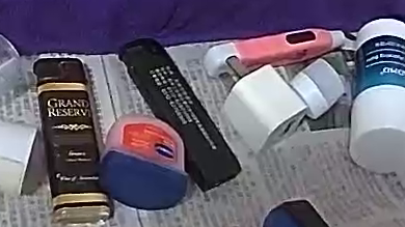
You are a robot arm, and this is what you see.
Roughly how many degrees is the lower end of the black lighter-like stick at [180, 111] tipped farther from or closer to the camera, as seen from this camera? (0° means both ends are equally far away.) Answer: 21° closer to the camera
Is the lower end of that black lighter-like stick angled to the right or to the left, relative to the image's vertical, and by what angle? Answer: 33° to the right
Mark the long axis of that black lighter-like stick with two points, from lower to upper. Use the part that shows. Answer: [227, 183] and [133, 40]
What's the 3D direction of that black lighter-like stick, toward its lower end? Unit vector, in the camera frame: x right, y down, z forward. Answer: (0.53, 0.78, -0.34)
